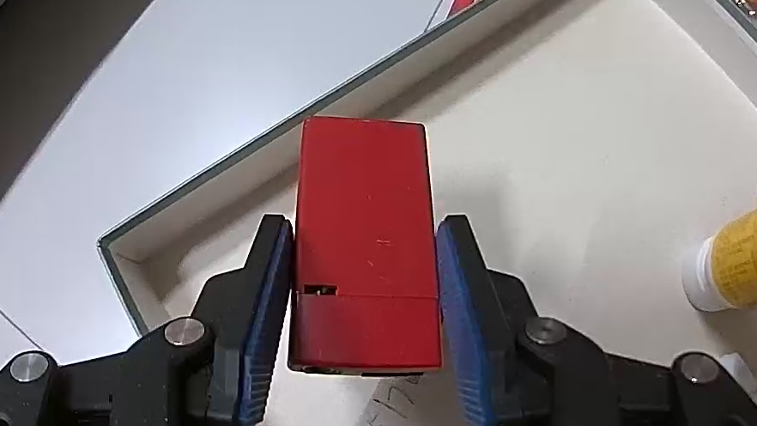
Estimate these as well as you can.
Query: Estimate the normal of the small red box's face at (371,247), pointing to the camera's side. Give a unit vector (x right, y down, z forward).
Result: (0.16, -0.42, -0.89)
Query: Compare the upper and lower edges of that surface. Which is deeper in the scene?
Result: Upper.
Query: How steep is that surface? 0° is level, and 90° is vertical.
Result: 11°.
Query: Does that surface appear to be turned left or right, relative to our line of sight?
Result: Right.
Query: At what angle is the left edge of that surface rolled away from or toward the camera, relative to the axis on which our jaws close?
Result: Toward by 7°.
